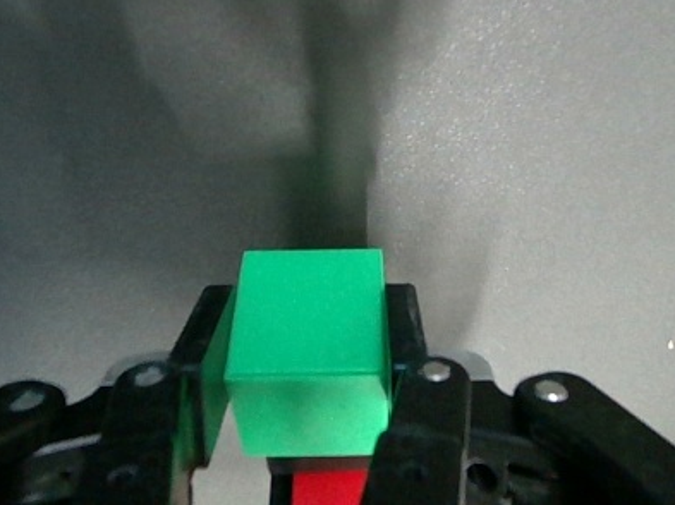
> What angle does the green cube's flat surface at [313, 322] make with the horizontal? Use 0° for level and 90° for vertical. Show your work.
Normal (right, down, forward): [-0.04, -0.71, -0.70]
Up: [0.03, 0.74, -0.68]
Result: 87°.
